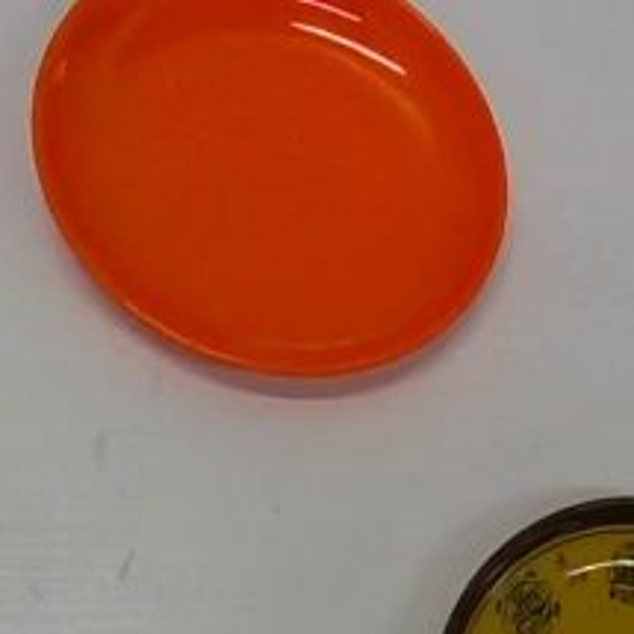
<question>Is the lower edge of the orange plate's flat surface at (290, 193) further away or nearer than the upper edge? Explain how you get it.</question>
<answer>Normal (right, down, forward): (0.14, -0.45, -0.88)
Result: Nearer.</answer>
